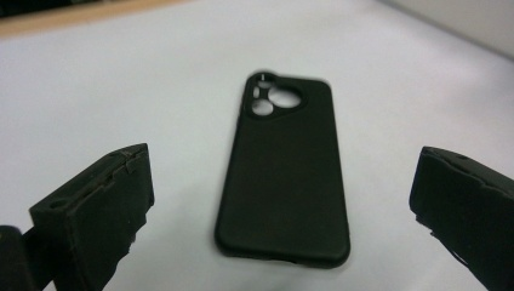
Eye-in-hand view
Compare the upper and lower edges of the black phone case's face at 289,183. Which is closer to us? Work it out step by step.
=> Normal (right, down, forward): (0.05, -0.64, -0.77)
Result: Lower
